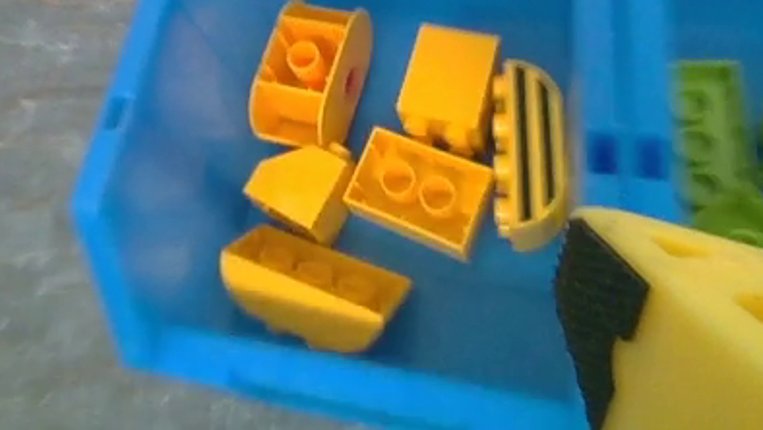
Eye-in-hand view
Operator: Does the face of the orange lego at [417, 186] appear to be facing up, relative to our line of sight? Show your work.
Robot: Normal (right, down, forward): (-0.21, -0.18, -0.96)
Result: Yes
